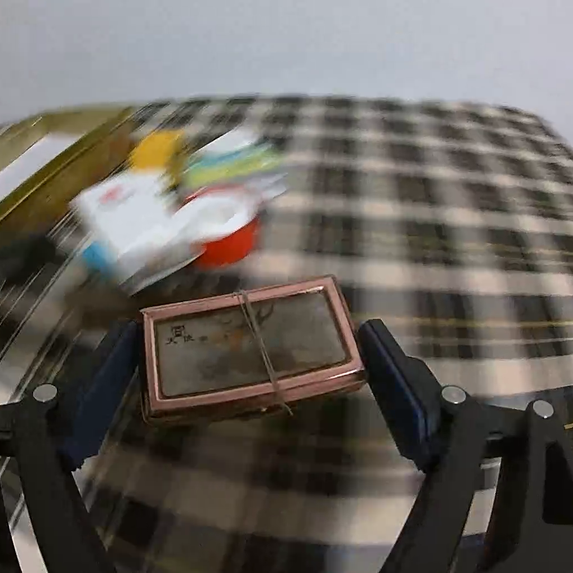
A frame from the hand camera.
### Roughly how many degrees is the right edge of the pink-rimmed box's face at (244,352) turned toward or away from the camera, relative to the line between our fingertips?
3 degrees toward

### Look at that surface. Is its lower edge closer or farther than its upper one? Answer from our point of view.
closer

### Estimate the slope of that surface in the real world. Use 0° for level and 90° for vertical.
10 degrees

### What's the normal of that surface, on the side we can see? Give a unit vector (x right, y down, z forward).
(0.05, -0.51, -0.86)

